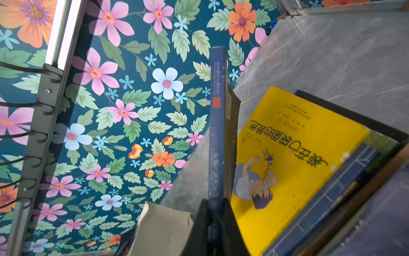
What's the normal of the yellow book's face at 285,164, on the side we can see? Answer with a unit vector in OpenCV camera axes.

(-0.79, -0.30, -0.53)

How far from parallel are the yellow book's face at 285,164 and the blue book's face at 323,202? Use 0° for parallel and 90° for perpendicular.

8°.

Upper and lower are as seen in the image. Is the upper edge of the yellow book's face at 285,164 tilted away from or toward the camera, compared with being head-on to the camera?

Away from the camera.

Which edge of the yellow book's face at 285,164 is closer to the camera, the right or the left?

The right edge.

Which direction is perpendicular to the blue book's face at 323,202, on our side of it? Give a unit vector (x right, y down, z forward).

(-0.73, -0.22, -0.64)

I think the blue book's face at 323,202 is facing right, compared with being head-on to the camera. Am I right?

Nope.

